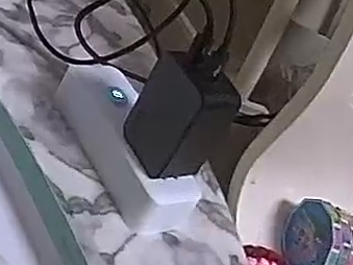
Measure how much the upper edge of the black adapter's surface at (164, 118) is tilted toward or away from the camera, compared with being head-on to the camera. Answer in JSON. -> {"direction": "toward", "degrees": 5}
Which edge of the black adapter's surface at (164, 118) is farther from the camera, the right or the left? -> the left edge
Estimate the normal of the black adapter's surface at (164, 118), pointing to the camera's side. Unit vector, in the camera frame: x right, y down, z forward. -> (-0.67, 0.07, -0.73)
